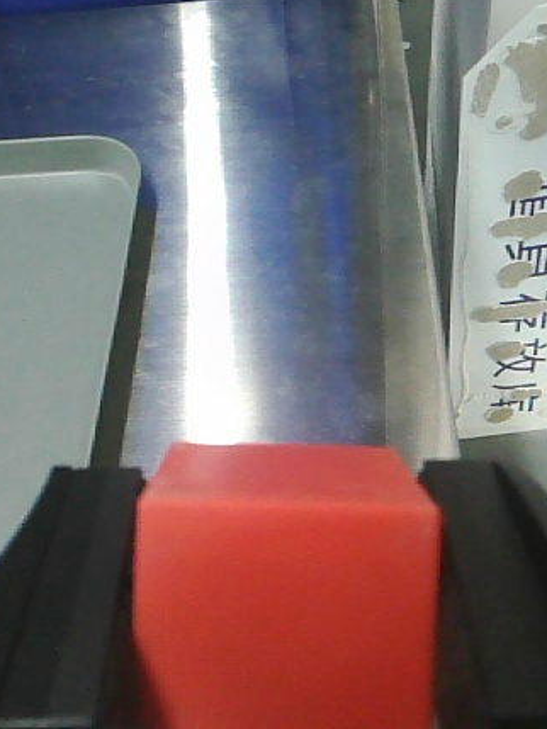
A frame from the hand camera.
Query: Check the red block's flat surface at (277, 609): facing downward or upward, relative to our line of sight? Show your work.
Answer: Normal (right, down, forward): x=0.04, y=0.16, z=-0.99
Result: Down.
